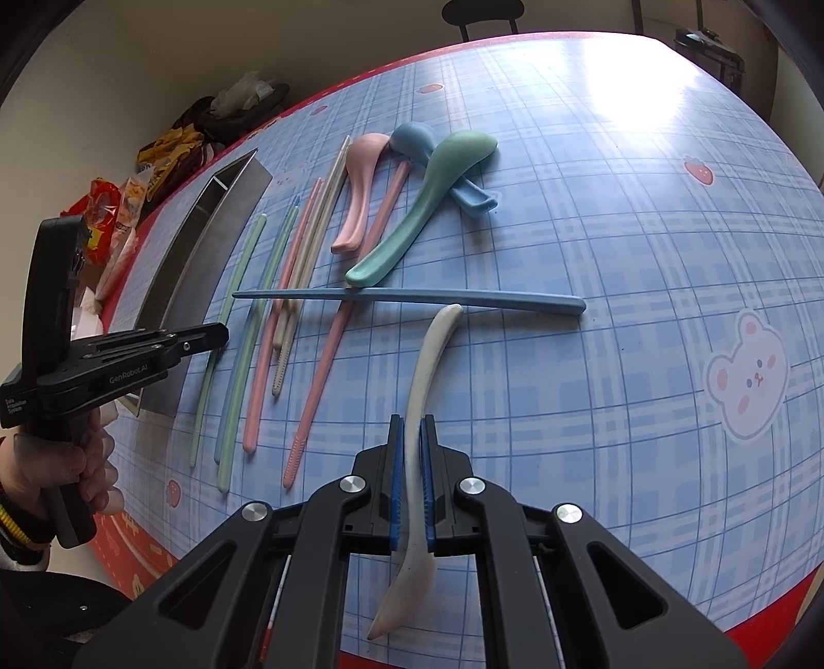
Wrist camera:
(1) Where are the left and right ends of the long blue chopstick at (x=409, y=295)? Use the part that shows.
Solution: (x=233, y=294) and (x=585, y=306)
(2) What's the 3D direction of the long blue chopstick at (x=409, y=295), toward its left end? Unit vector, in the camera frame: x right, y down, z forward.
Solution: [-0.92, -0.08, 0.37]
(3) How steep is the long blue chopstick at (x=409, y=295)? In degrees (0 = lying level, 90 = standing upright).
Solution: 2 degrees
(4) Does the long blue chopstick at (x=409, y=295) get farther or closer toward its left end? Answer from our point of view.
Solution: farther
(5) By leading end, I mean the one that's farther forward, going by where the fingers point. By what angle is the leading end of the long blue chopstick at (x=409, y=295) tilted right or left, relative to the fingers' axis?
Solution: 67 degrees left
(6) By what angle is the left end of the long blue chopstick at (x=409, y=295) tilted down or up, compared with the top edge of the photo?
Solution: 2 degrees up
